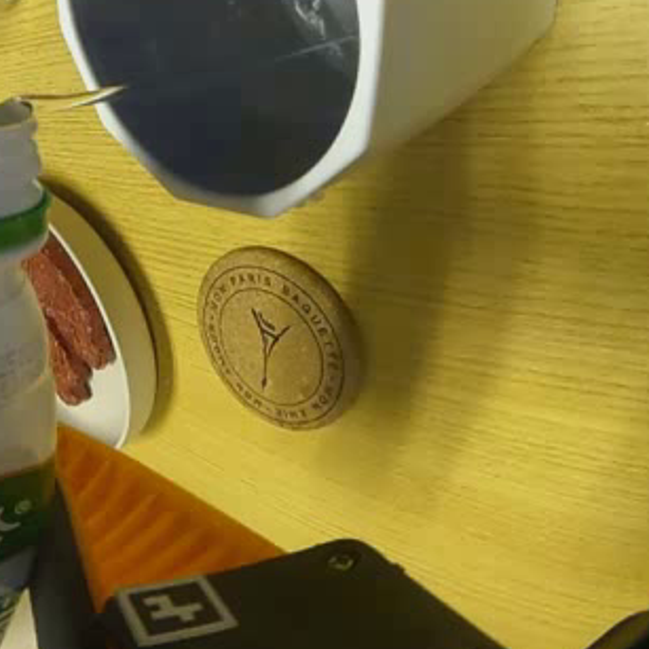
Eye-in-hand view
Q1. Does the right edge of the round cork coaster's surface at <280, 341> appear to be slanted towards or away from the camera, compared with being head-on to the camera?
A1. towards

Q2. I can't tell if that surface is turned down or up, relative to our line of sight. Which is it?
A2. down

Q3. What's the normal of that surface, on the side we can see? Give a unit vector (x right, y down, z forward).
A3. x=-0.64, y=0.39, z=-0.67

